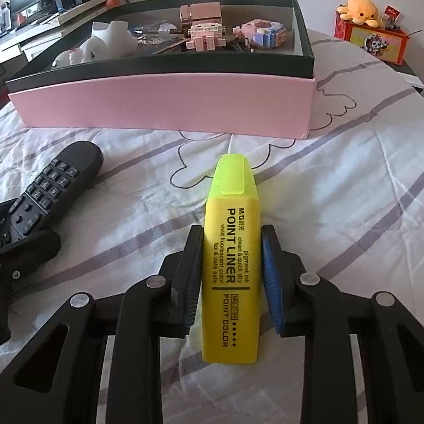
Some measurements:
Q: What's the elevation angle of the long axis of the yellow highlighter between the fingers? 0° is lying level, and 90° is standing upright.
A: 9°
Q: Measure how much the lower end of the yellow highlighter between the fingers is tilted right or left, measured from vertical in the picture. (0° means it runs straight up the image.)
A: Left by 1°
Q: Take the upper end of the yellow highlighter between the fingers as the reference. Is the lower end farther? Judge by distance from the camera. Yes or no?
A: No
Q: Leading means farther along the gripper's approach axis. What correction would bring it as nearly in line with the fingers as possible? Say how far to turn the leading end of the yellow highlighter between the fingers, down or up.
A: Turn it down by 43°
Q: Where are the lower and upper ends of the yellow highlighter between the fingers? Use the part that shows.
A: (229, 363) and (235, 154)
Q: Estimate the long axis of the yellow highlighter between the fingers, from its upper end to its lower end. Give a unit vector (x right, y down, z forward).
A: (-0.06, 0.92, -0.38)
